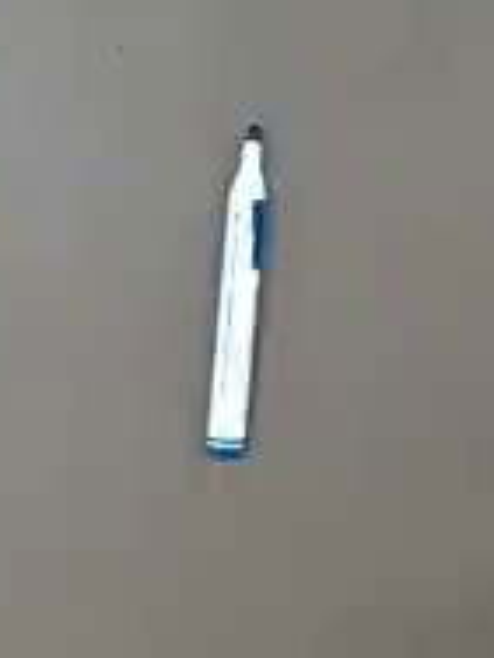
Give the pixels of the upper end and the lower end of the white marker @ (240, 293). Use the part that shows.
(255, 124) and (225, 457)

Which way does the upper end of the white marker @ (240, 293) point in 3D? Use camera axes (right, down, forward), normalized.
(0.09, -1.00, 0.01)

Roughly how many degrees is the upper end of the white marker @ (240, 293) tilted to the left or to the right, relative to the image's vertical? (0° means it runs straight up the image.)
5° to the right.

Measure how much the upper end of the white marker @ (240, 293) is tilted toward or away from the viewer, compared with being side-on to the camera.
2° away from the viewer.

